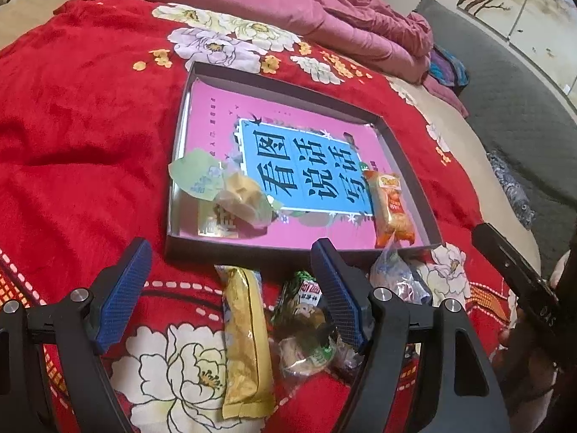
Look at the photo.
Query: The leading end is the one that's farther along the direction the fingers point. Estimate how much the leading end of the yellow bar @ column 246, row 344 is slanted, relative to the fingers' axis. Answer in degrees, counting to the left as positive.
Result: 3
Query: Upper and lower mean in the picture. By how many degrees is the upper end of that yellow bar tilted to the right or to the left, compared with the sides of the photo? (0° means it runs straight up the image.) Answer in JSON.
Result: {"direction": "left", "degrees": 4}
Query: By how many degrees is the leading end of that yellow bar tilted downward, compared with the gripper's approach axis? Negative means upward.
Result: -32
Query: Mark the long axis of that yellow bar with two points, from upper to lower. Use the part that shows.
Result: column 241, row 264 and column 252, row 421
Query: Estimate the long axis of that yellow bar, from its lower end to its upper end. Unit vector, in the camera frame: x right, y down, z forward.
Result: [-0.18, -0.83, 0.52]
